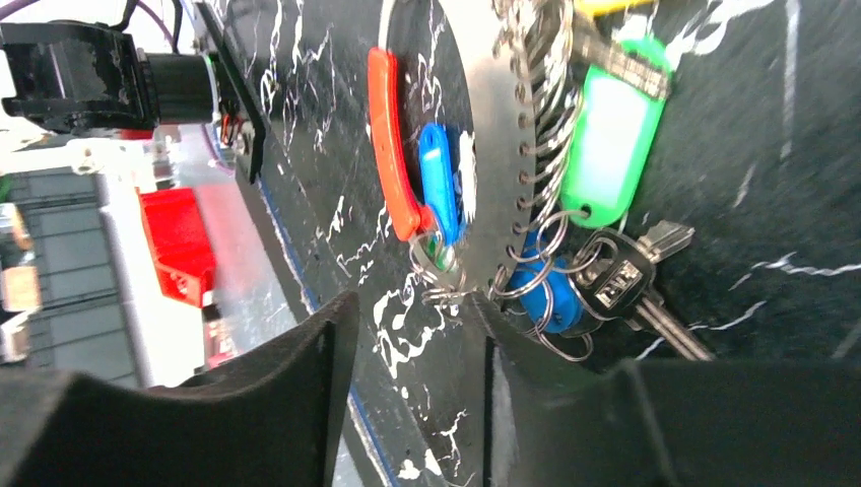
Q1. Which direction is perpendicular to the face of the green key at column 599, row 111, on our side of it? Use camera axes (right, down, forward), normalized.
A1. [-0.78, 0.07, -0.62]

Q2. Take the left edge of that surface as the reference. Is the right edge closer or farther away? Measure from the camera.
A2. closer

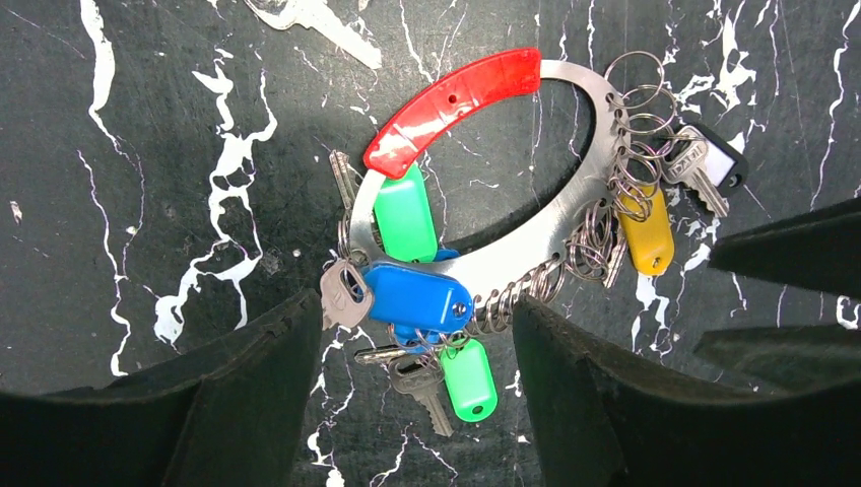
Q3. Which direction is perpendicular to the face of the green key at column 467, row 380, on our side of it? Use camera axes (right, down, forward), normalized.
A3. [0.24, 0.28, -0.93]

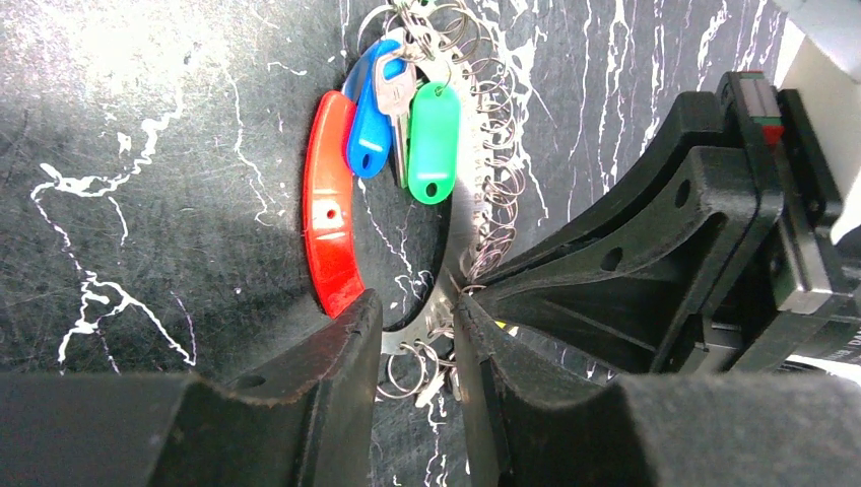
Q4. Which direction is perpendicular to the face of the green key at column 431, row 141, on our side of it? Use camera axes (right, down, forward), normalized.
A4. [0.51, 0.27, -0.82]

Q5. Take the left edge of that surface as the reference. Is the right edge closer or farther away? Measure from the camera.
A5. farther away

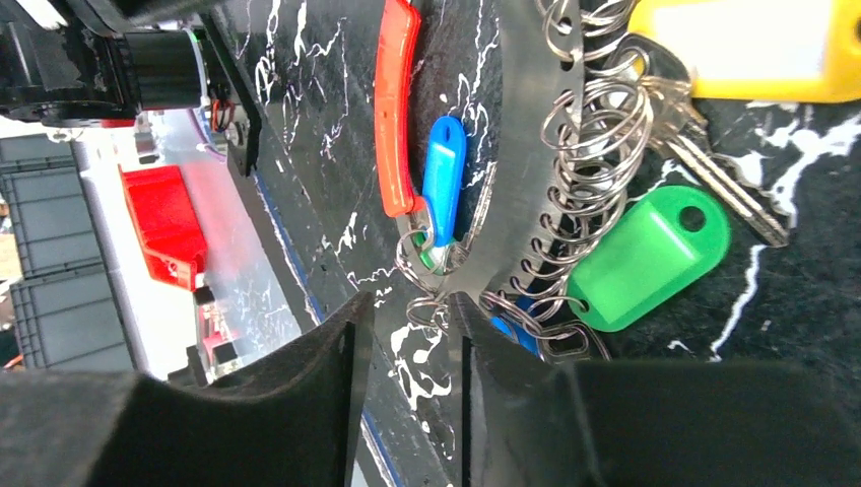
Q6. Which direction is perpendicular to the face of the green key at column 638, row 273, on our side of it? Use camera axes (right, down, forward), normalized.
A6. [-0.78, 0.23, -0.58]

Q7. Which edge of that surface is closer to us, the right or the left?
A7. right

